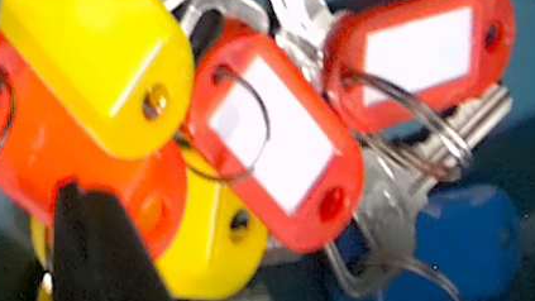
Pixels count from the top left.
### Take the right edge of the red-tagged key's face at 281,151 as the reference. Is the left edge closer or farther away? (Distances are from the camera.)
closer

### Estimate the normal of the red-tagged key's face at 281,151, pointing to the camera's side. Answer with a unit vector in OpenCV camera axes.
[0.62, 0.42, -0.66]

